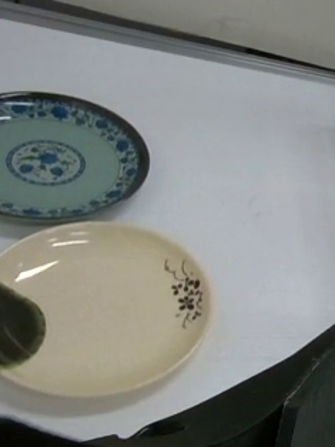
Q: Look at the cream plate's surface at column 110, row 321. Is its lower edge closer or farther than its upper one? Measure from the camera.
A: closer
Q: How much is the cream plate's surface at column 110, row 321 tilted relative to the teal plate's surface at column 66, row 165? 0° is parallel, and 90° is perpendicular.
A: 1 degree
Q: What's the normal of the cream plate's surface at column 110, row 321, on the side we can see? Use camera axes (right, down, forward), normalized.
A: [0.06, -0.65, -0.76]
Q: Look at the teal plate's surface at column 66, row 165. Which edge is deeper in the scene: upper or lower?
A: upper
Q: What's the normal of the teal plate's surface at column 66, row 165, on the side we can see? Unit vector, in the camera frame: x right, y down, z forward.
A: [0.05, -0.63, -0.77]
